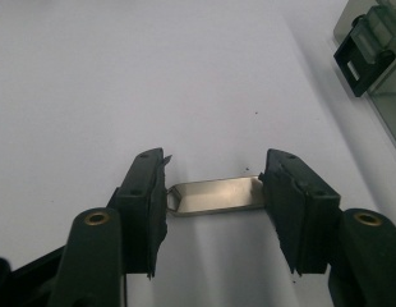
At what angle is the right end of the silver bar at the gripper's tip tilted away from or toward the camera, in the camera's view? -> away by 12°
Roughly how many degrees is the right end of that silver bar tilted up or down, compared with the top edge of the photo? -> up by 7°
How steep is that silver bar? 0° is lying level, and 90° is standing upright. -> 2°
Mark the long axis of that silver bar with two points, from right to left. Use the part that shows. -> (262, 191) and (167, 203)
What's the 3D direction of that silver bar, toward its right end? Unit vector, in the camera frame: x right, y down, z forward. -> [0.98, -0.10, 0.16]
